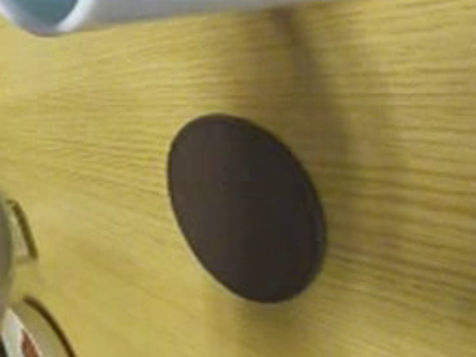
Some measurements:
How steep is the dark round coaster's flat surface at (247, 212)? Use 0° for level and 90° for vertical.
0 deg
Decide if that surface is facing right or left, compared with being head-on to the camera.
left
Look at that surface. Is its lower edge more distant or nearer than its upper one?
more distant
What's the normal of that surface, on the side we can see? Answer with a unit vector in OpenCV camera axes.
[-0.67, 0.36, -0.65]
